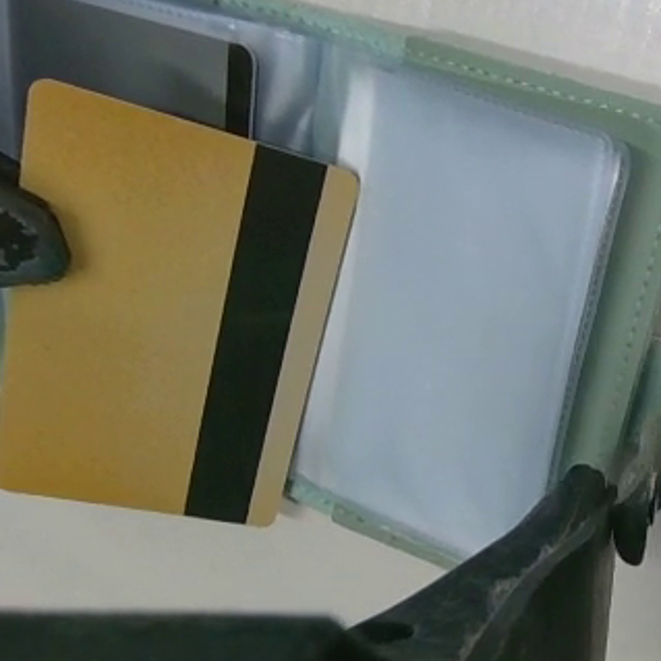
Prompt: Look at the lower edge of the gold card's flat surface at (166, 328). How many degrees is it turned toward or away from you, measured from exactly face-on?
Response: away by 21 degrees

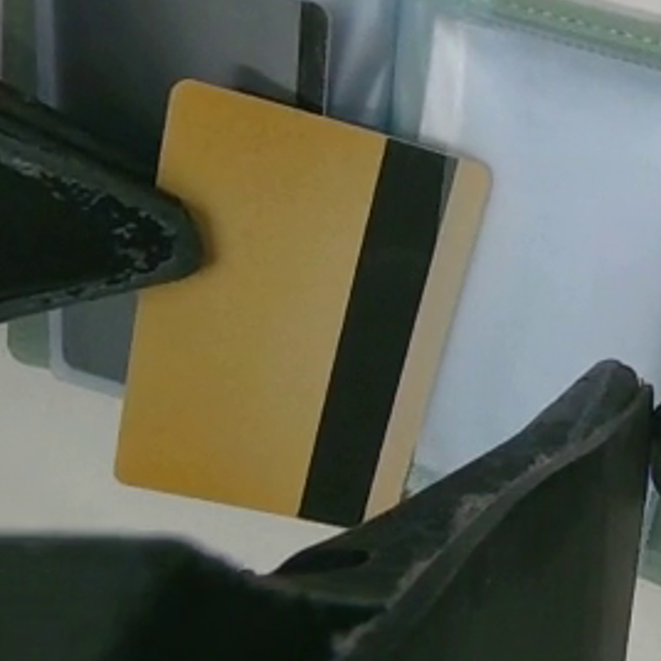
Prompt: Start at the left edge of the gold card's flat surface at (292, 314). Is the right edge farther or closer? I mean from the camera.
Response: closer

